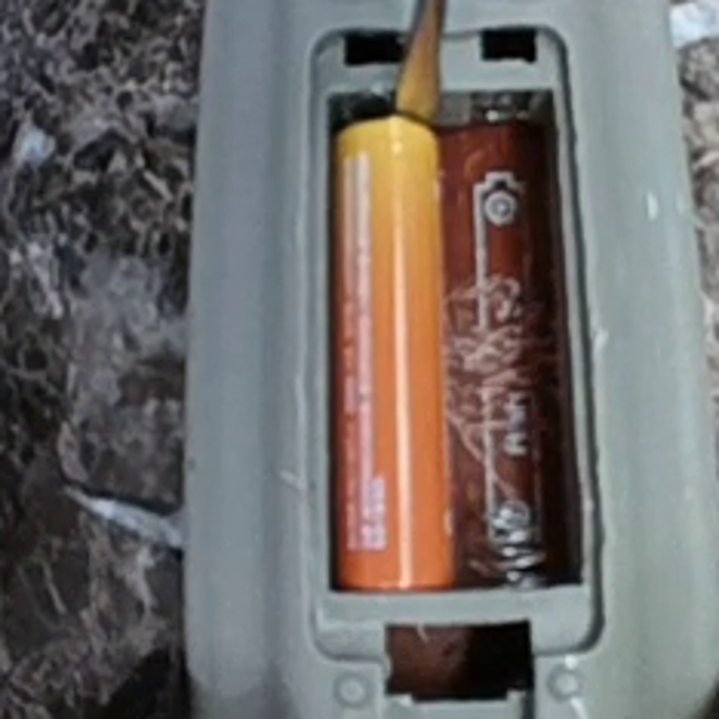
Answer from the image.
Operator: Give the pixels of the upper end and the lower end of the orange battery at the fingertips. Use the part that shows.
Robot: (387, 118) and (399, 589)
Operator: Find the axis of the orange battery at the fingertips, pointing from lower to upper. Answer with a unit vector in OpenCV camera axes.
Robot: (-0.02, -0.99, 0.14)
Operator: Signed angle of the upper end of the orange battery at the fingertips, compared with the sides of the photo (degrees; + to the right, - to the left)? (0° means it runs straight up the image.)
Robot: -1
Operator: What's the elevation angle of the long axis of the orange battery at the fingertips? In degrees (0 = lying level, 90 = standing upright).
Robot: 1°.
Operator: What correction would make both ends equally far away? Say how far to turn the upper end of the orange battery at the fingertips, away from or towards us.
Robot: Turn it towards us by 9°.
